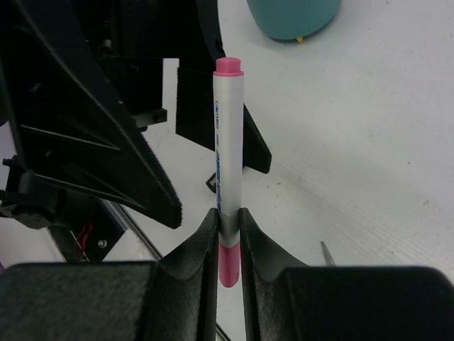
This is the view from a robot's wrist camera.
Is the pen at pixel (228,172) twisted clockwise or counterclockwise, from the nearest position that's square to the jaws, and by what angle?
0°
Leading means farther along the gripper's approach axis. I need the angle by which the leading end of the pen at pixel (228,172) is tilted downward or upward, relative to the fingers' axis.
63° up
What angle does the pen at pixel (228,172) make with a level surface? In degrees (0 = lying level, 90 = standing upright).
42°
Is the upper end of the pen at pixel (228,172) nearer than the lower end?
yes
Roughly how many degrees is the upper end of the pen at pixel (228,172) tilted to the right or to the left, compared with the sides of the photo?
0°
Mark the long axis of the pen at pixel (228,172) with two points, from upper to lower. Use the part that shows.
(228,57) and (229,287)
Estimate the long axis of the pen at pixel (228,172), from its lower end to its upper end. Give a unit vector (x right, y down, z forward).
(-0.01, -0.92, -0.39)
